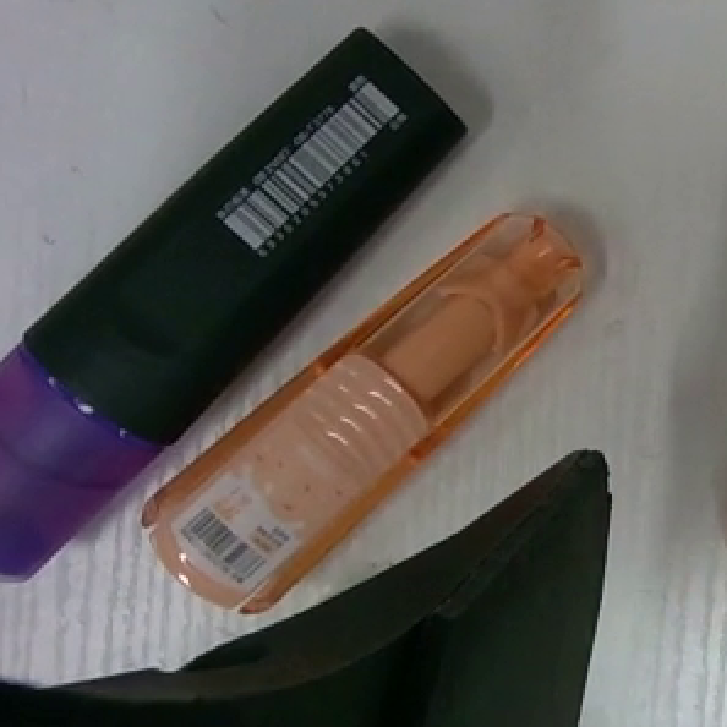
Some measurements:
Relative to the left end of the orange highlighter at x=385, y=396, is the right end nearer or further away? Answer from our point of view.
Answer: Nearer
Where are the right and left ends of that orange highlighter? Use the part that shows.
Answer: x=563, y=236 and x=180, y=580
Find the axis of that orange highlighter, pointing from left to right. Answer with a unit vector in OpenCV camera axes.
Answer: x=0.70, y=-0.68, z=-0.21
